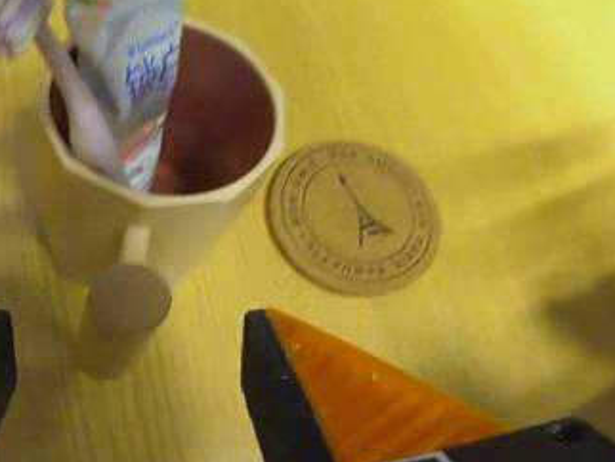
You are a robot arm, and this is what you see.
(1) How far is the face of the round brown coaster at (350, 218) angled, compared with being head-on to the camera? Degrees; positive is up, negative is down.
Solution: 24
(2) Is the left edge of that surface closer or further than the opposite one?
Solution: Closer
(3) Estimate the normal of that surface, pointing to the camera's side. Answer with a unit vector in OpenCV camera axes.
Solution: x=0.37, y=-0.35, z=-0.86
